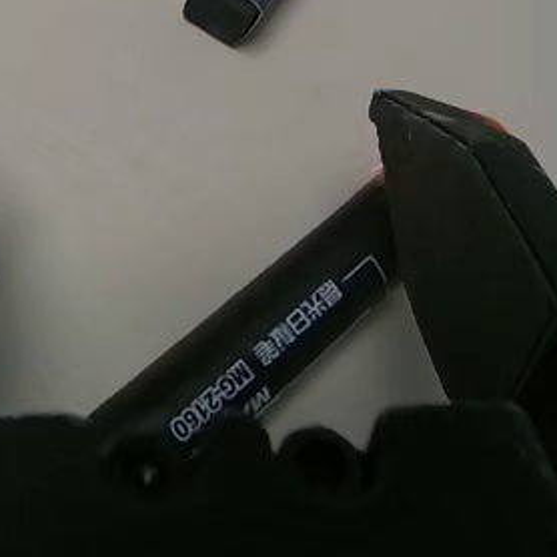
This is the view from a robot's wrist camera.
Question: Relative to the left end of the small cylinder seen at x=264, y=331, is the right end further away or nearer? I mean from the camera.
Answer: Further away

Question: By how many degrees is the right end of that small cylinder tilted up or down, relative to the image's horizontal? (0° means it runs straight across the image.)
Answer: 39 degrees up

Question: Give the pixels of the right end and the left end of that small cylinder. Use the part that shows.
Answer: x=411, y=210 and x=115, y=452

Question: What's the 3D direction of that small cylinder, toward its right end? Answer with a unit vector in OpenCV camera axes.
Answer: [0.72, -0.58, 0.38]

